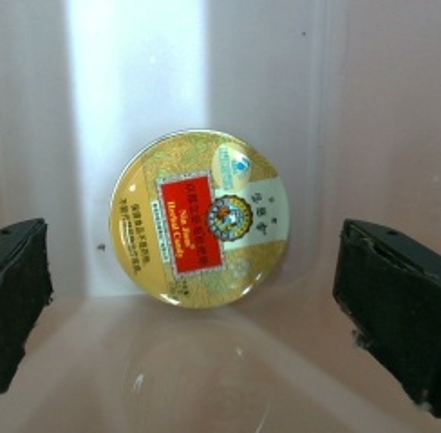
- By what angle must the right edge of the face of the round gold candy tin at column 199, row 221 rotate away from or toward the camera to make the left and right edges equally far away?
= turn it toward the camera by 8 degrees
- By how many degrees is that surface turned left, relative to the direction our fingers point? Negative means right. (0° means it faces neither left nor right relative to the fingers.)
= -1
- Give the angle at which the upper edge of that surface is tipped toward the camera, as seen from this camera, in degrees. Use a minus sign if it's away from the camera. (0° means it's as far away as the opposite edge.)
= 11
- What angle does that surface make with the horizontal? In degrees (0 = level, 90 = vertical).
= 1 degree
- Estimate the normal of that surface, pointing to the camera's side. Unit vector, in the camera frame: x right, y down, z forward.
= [0.18, 0.18, -0.97]
